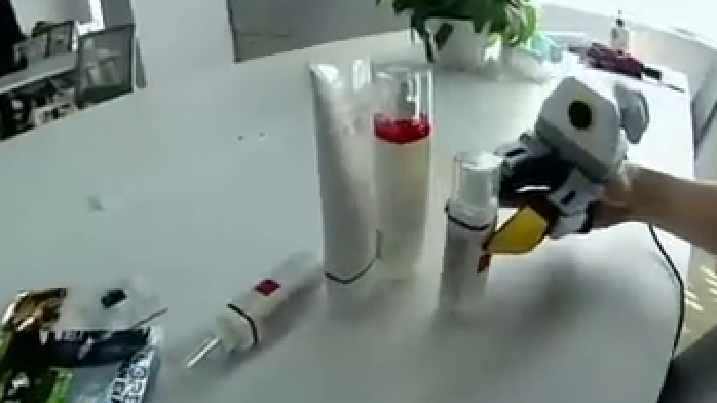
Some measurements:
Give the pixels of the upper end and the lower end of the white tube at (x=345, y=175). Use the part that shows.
(x=336, y=62) and (x=350, y=288)

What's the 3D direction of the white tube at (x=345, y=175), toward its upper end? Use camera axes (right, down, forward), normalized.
x=-0.03, y=-0.87, z=-0.50

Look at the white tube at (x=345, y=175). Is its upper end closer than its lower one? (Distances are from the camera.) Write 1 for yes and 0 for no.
1

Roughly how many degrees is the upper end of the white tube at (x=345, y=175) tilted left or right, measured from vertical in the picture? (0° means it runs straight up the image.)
4° left

